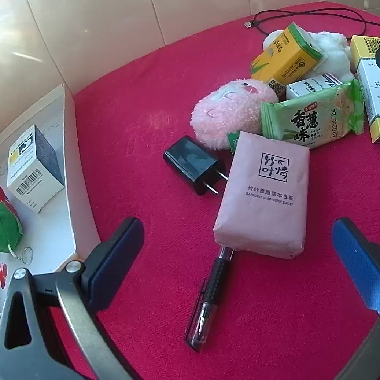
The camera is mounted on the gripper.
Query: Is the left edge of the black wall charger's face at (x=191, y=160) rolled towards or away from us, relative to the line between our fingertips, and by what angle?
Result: Away by 9°.
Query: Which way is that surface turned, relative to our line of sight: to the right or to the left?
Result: Left.
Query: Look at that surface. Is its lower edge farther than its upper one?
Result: No.
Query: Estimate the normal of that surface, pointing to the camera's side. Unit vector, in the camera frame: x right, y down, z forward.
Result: [-0.32, -0.49, -0.81]
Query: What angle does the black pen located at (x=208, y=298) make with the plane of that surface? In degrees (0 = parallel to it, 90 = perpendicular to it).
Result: 2°.
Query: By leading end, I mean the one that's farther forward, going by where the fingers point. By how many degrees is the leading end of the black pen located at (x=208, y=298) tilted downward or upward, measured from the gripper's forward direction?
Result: Up by 41°.
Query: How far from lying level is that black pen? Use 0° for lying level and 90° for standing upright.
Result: 3°.
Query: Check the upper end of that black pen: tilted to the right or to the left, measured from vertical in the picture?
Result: Right.
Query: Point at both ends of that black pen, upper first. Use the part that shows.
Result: (x=226, y=246) and (x=190, y=349)
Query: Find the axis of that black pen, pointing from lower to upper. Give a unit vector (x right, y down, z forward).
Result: [0.38, -0.87, 0.33]
